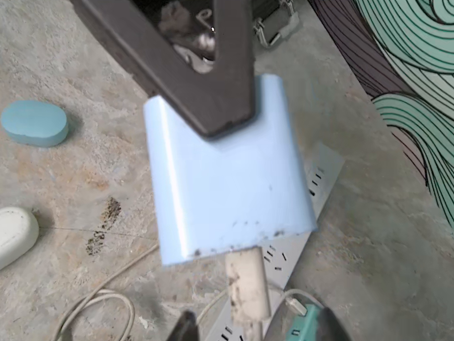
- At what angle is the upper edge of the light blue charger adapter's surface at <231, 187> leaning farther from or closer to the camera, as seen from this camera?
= farther by 3°
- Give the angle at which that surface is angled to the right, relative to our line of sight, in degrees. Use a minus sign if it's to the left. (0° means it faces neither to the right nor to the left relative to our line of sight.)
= 8
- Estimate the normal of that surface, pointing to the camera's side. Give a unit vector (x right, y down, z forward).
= [0.12, -0.10, -0.99]
